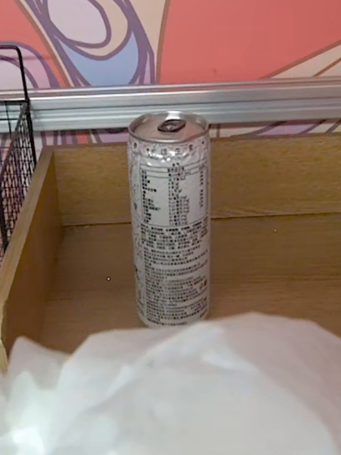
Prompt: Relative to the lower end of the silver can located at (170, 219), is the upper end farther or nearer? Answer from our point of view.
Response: Nearer.

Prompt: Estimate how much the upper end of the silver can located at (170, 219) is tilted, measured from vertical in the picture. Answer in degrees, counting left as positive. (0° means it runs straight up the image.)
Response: 2

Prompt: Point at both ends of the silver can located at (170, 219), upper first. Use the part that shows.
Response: (166, 112) and (174, 325)

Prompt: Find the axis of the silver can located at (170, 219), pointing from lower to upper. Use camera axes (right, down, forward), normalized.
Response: (-0.04, -0.89, -0.45)

